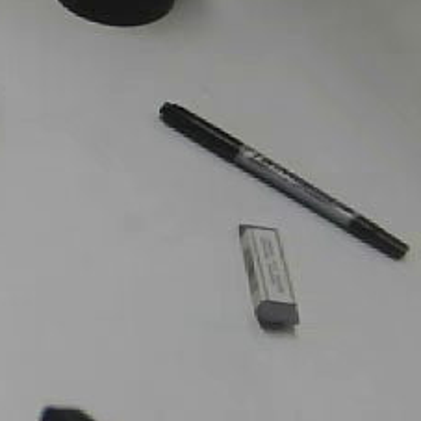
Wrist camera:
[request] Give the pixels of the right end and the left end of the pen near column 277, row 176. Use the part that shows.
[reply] column 405, row 253 and column 161, row 107
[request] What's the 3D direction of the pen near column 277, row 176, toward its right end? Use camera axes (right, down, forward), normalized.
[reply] x=0.80, y=0.57, z=-0.19
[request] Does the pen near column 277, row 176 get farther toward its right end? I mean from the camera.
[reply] No
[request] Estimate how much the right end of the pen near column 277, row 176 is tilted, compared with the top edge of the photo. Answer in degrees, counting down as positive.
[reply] 31
